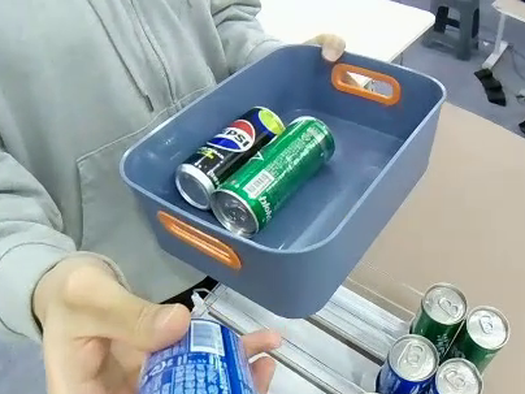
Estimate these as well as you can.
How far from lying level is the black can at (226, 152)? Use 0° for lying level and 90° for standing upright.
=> 4°
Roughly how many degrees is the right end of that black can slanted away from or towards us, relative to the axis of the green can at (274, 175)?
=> away from us by 2°
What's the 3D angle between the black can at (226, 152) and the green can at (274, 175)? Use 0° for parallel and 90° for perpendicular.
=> 2°
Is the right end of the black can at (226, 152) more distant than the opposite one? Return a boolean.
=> true
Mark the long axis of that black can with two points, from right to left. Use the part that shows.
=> (274, 112) and (179, 193)
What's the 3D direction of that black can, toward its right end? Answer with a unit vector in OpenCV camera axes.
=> (0.57, -0.58, 0.58)
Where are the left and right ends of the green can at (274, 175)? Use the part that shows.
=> (223, 225) and (326, 125)
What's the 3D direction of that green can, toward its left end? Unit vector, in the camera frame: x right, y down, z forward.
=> (-0.59, 0.59, -0.55)
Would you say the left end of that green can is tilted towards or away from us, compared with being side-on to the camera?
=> towards us
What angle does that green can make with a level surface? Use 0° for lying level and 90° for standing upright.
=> 2°
